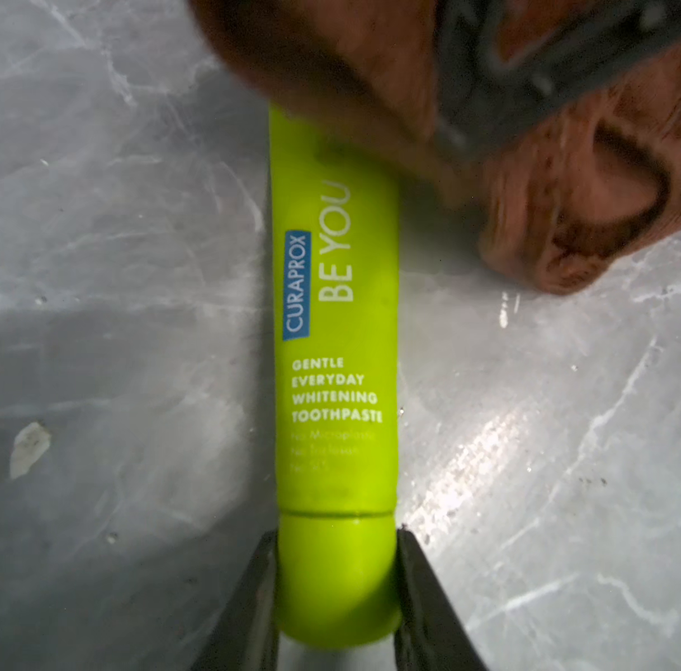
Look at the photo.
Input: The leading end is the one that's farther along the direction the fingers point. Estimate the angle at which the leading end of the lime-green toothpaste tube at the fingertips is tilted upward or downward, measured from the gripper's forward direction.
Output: Up by 53 deg
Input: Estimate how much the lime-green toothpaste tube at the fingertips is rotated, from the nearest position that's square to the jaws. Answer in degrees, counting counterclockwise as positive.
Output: 2
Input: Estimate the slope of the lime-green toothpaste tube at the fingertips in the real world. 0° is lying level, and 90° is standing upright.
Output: 2 deg
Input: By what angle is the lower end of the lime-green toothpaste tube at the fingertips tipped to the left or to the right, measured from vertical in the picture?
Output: Right by 2 deg
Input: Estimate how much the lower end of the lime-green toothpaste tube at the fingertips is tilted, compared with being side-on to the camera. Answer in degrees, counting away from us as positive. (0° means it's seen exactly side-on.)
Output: -9
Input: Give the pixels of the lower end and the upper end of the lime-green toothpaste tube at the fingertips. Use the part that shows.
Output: <341, 647> and <327, 110>
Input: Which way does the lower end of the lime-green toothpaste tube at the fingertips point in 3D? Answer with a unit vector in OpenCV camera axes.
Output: (0.03, 0.98, -0.19)
